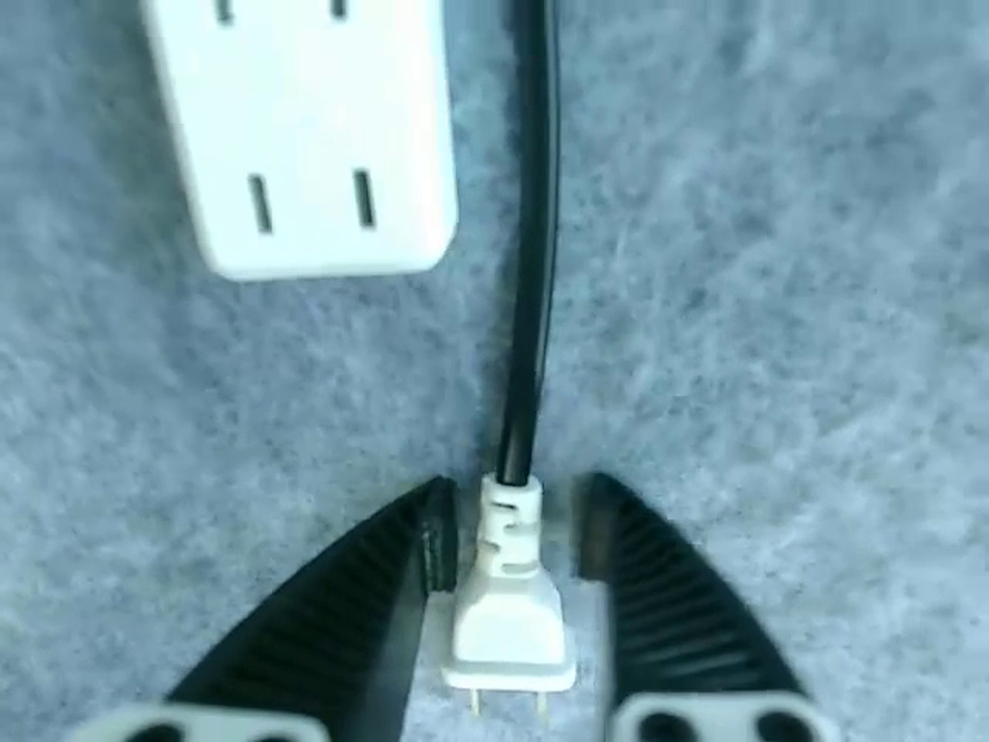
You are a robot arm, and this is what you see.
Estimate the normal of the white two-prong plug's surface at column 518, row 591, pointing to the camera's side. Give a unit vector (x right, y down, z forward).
(-0.08, 0.34, -0.94)

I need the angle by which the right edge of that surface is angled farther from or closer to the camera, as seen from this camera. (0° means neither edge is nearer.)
3 degrees closer.

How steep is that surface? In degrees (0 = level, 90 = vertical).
7 degrees.

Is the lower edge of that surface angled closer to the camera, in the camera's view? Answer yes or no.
No.

